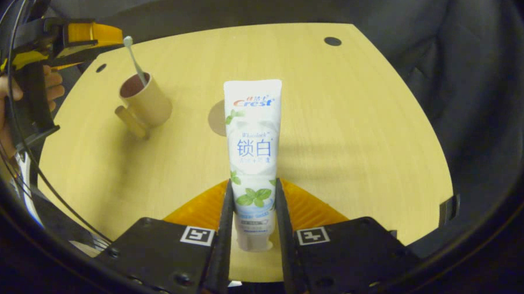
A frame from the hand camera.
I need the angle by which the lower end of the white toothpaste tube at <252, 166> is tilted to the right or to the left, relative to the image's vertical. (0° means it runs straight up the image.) right by 1°
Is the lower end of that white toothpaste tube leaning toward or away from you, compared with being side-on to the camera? away
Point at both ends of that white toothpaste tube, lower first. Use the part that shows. <254, 250> and <251, 79>
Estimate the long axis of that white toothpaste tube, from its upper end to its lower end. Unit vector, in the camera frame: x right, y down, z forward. x=0.00, y=0.95, z=0.31
